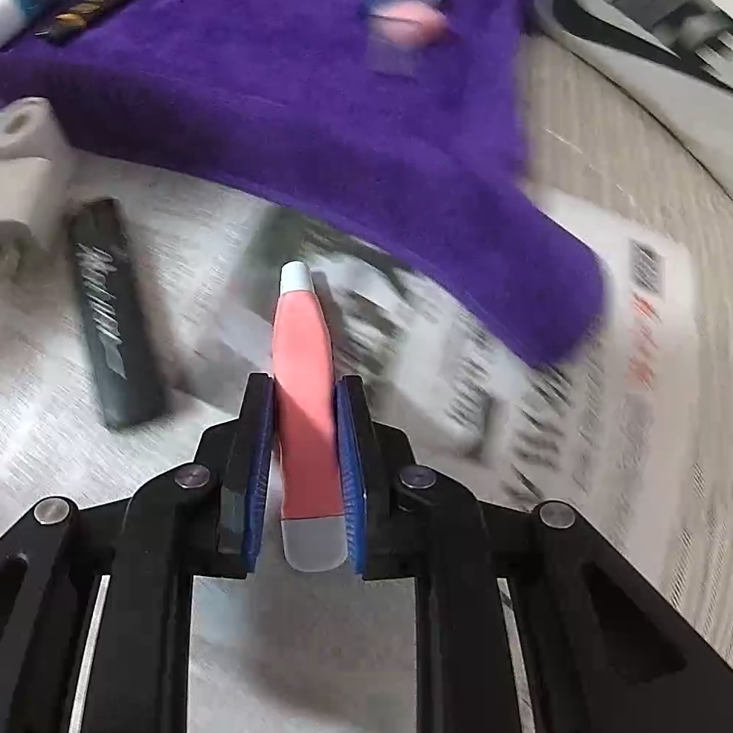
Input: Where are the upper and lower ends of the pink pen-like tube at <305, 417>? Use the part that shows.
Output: <298, 261> and <312, 571>
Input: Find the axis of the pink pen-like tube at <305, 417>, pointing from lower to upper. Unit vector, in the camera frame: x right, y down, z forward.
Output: (-0.11, -0.91, 0.39)
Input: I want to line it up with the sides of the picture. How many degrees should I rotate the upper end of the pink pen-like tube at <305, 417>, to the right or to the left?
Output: turn it right by 3°
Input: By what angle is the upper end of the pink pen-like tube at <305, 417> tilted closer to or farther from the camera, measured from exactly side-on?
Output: farther by 20°
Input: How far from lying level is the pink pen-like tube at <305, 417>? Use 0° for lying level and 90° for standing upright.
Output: 5°
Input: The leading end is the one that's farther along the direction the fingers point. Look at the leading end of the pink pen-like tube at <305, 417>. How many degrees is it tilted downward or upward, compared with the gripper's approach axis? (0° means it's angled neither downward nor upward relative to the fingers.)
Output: up by 39°
